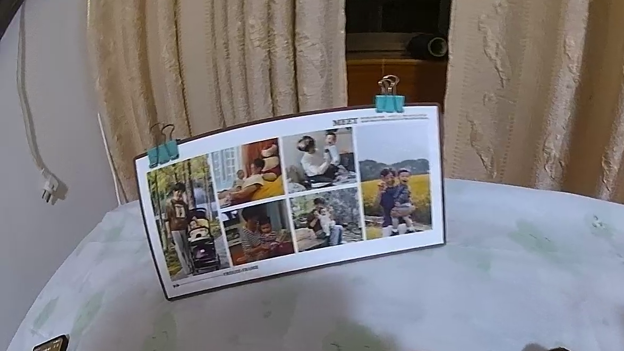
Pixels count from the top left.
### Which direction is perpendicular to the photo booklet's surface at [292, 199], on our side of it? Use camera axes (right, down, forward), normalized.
(0.03, 0.07, -1.00)

